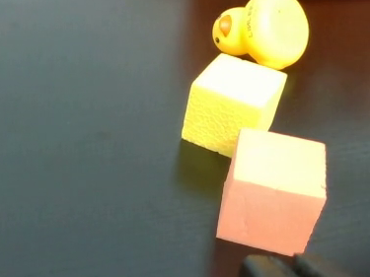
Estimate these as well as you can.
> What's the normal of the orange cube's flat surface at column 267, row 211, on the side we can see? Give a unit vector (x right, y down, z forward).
x=-0.19, y=0.54, z=-0.82
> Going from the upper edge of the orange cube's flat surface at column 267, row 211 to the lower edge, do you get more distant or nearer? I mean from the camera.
More distant.
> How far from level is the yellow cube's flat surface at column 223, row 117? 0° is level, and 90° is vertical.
87 degrees.
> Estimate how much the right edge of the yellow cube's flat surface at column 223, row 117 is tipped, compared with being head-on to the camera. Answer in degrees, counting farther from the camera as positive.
-26
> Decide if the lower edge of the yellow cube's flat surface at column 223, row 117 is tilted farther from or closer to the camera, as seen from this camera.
Farther from the camera.
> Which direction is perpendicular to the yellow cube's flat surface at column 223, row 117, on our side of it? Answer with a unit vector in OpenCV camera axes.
x=-0.43, y=0.50, z=-0.75
